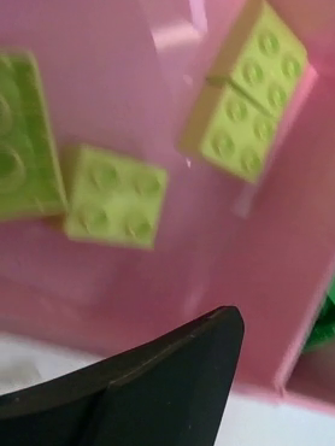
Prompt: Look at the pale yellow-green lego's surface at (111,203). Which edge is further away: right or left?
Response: The right edge

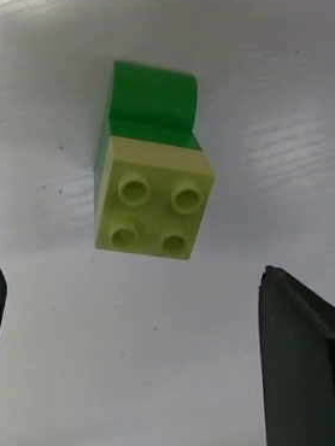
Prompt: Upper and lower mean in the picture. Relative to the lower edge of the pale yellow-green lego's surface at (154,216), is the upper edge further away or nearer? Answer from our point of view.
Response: Nearer

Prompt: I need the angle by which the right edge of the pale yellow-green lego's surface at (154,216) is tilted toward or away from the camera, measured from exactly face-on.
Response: Away from the camera by 6°

